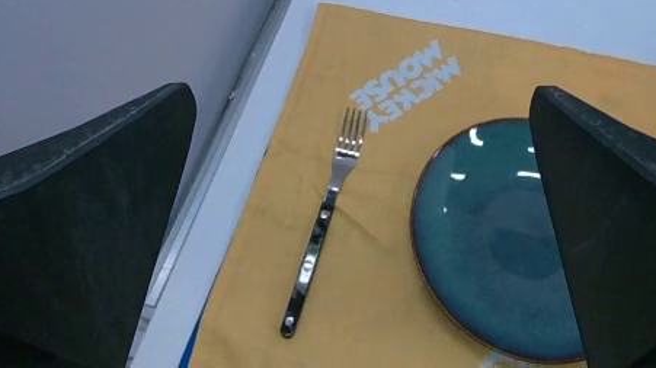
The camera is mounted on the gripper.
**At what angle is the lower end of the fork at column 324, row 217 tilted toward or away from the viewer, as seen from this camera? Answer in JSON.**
{"direction": "toward", "degrees": 19}

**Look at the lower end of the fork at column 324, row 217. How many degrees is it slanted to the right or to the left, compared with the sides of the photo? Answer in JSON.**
{"direction": "left", "degrees": 19}

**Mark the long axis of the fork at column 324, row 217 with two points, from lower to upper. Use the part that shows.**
column 283, row 337 and column 361, row 110

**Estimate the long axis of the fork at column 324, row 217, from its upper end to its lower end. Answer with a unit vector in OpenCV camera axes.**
x=-0.31, y=0.88, z=-0.37

